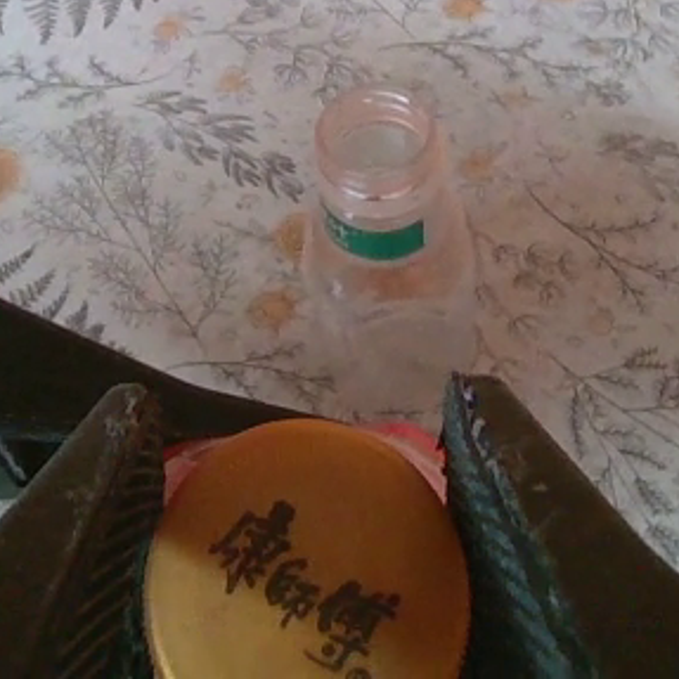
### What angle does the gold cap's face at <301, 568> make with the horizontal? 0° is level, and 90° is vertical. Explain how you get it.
Normal (right, down, forward): [0.15, -0.31, -0.94]
Up: [-0.07, -0.39, -0.92]
Result: 13°

